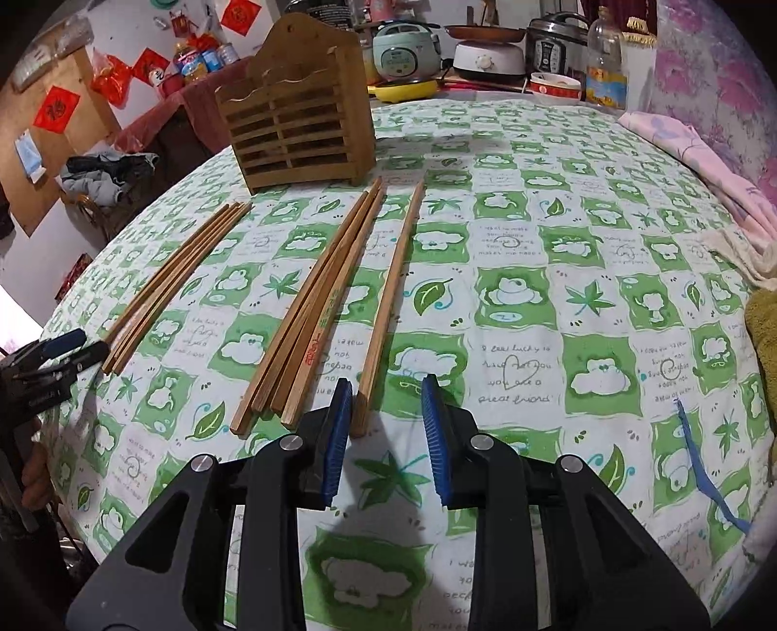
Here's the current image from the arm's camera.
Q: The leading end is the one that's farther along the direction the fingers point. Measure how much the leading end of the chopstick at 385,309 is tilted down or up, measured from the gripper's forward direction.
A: 36° up.
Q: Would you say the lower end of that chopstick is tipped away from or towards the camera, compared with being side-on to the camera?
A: Towards.
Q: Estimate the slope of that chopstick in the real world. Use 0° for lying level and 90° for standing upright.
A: 1°.
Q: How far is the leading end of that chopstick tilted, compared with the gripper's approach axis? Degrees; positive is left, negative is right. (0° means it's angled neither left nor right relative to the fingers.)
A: -14
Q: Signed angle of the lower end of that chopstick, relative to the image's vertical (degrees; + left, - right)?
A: 15
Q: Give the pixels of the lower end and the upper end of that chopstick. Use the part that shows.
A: 351,436 and 420,181
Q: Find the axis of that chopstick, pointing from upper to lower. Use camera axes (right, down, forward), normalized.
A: [-0.20, 0.77, -0.61]
